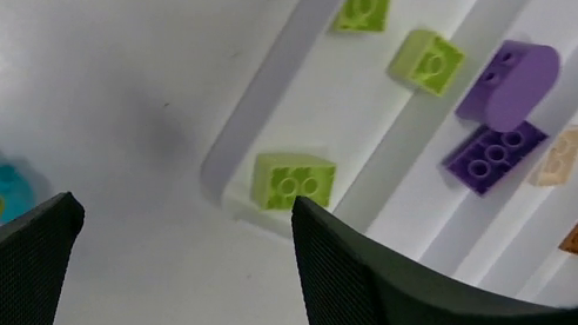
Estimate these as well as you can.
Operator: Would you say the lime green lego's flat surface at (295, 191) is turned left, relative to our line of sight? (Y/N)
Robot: N
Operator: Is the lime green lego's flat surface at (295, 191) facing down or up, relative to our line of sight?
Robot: Down.
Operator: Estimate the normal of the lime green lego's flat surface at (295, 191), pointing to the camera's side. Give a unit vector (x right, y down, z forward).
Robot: x=0.43, y=0.35, z=-0.83
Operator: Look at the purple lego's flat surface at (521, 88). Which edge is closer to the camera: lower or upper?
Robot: Upper.
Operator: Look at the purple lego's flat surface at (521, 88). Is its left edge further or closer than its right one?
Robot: Closer.
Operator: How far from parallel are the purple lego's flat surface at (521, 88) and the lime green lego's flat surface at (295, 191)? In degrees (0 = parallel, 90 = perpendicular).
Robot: 2 degrees.
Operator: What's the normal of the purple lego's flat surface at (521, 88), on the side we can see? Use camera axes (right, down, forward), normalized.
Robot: x=0.41, y=0.37, z=-0.83
